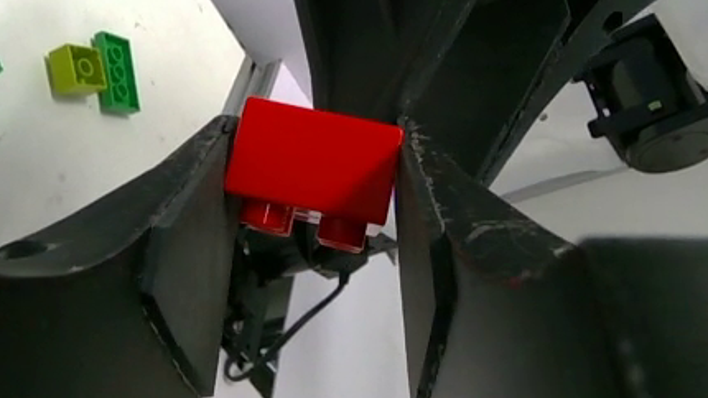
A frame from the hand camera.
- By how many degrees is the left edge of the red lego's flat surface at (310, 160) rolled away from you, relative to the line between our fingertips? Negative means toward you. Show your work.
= Normal (right, down, forward): [0.05, 0.00, -1.00]
Line between the fingertips: [1.00, 0.00, 0.01]
Result: -2
